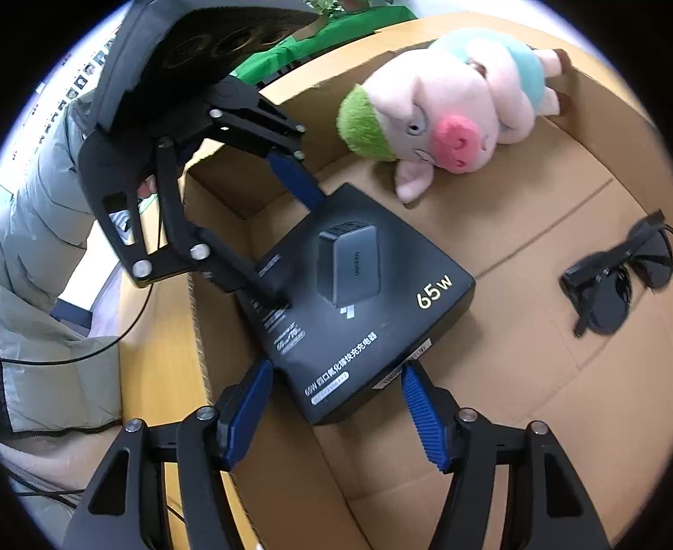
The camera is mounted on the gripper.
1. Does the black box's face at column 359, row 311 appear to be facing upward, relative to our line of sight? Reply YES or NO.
YES
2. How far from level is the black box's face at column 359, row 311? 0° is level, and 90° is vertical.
2 degrees
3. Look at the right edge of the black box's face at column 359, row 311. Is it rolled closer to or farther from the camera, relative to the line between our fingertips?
closer
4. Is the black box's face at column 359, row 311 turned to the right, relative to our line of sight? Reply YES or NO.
NO
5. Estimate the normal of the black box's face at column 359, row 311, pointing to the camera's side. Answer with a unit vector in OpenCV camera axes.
(-0.37, -0.40, -0.84)
